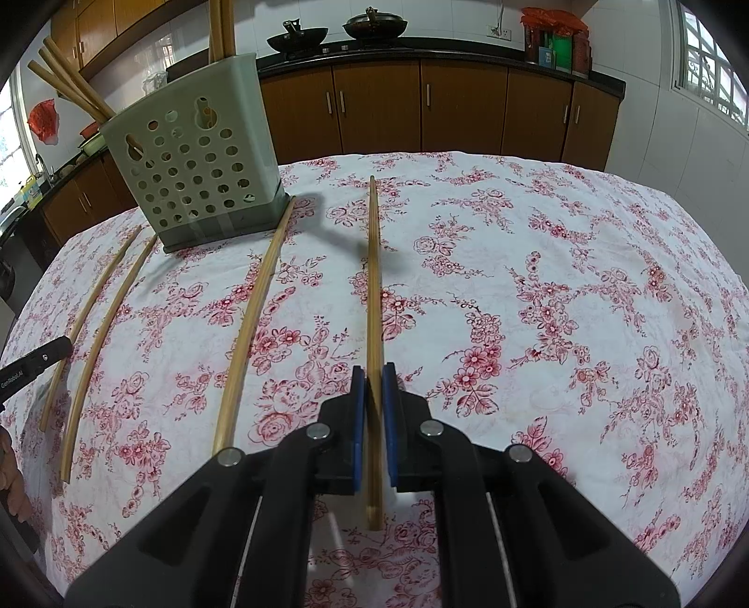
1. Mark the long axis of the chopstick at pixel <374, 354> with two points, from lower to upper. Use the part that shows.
<375, 530> and <373, 175>
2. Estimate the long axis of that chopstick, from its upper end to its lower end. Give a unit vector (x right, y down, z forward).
[0.00, 0.76, -0.65]
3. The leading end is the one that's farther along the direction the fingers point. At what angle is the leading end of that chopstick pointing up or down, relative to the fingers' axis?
up by 35°
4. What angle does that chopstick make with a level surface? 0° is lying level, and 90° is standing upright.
0°
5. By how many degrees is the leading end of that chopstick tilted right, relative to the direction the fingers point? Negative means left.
0
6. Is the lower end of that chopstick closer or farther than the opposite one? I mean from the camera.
closer
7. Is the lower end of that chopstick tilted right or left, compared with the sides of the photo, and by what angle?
0°
